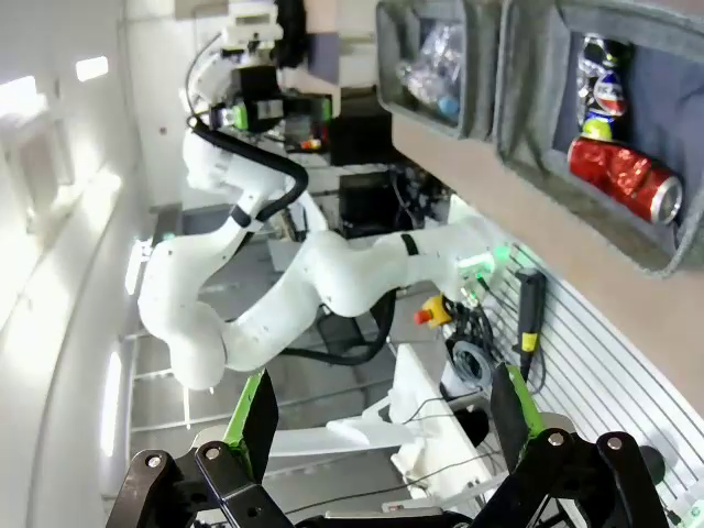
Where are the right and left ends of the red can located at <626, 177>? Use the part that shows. <679, 207> and <570, 149>
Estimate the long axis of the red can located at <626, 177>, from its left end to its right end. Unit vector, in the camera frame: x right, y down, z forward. x=0.35, y=0.50, z=-0.79
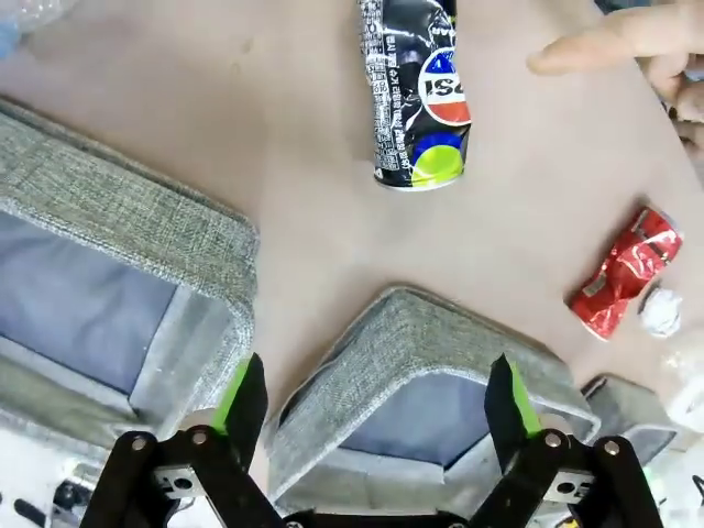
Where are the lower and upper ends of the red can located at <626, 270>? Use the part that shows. <583, 323> and <665, 215>
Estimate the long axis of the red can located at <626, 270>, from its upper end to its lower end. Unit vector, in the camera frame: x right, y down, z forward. x=-0.51, y=0.77, z=0.38
